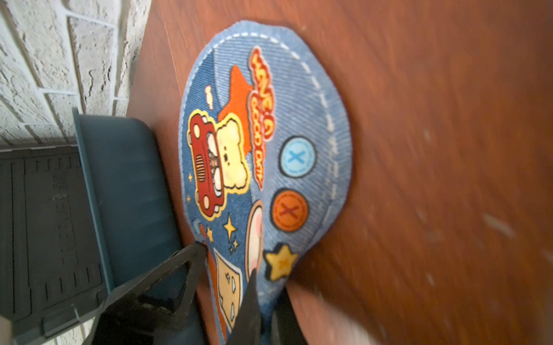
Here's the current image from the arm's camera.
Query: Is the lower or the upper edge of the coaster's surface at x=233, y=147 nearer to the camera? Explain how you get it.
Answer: Normal (right, down, forward): [-0.73, 0.17, -0.66]
Result: The upper edge
